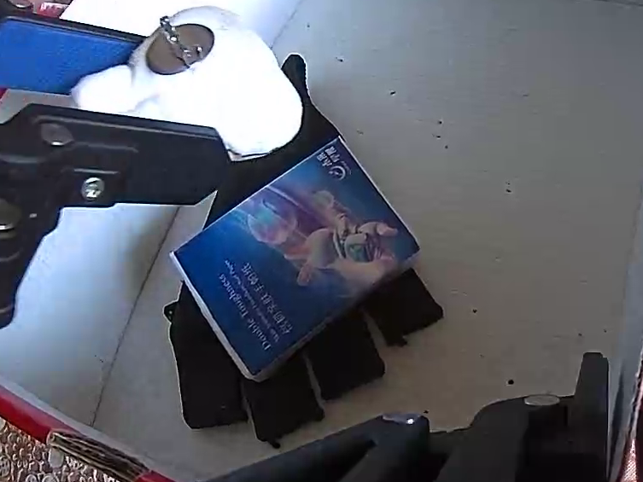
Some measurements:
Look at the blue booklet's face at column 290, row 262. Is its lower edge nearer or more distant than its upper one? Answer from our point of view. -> nearer
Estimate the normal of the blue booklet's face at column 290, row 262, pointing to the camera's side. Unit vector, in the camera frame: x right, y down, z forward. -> [-0.12, -0.32, -0.94]
